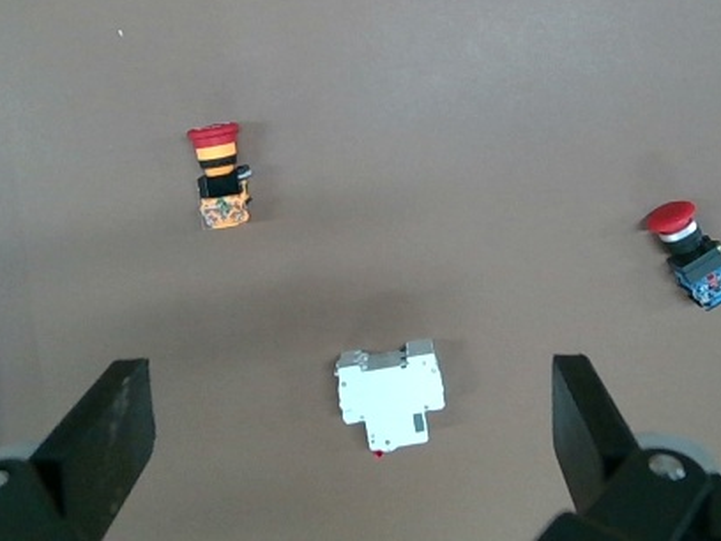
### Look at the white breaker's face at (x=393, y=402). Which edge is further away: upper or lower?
lower

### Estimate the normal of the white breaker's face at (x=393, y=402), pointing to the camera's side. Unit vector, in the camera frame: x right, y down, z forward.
[-0.04, 0.23, -0.97]

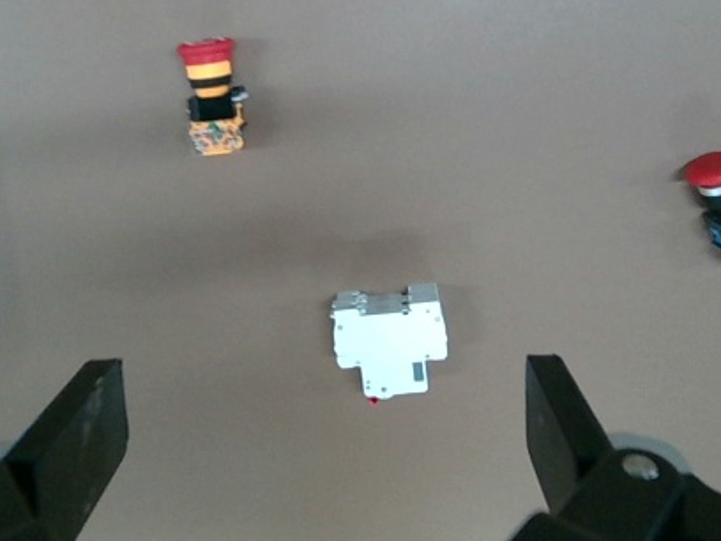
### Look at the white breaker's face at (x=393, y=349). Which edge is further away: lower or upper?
lower

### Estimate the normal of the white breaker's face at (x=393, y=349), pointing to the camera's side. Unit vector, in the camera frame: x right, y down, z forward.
[-0.04, 0.35, -0.94]

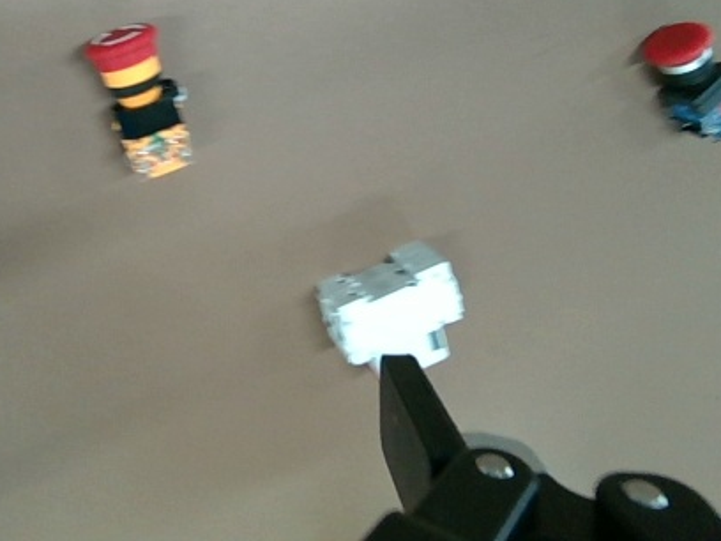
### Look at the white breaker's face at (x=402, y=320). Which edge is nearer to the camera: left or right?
left

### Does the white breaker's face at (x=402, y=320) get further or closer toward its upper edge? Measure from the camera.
closer

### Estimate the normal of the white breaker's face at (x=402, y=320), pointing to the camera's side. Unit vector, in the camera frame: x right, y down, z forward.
[0.40, 0.41, -0.82]

